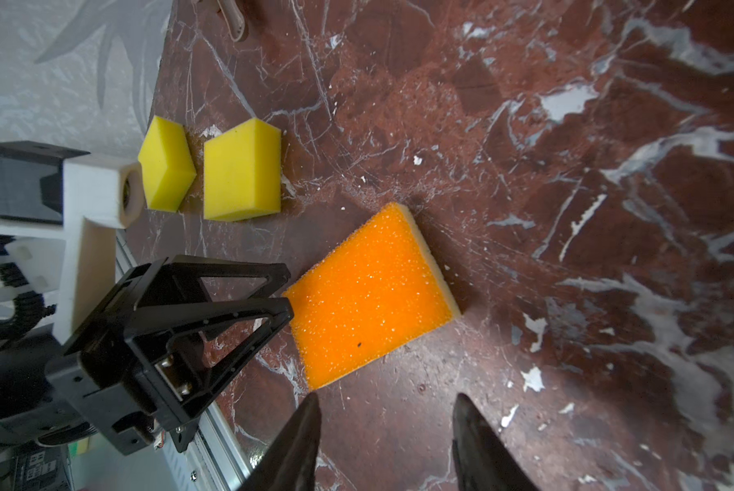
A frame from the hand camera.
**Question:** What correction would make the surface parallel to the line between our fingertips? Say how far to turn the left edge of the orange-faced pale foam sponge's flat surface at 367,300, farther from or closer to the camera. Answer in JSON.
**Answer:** {"turn": "closer", "degrees": 34}

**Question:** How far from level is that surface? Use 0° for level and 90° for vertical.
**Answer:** 1 deg

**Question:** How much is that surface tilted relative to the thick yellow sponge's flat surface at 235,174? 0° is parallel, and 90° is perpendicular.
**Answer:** 3 deg

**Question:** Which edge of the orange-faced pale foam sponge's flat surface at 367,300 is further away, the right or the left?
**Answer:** Left

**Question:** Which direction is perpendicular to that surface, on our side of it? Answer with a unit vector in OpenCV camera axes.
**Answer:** [-0.60, -0.07, -0.80]

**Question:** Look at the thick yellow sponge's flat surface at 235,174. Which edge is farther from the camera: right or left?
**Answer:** Left

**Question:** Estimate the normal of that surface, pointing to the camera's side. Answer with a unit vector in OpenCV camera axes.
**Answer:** [-0.59, -0.03, -0.81]

